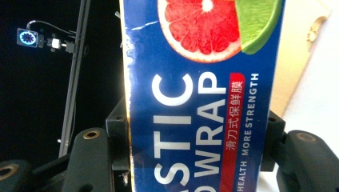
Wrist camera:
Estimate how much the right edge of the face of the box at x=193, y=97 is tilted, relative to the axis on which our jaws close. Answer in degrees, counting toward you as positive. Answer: 2
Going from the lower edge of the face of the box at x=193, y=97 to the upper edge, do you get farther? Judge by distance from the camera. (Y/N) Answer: N
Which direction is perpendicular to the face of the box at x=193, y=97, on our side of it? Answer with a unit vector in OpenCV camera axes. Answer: x=-0.03, y=0.27, z=-0.96
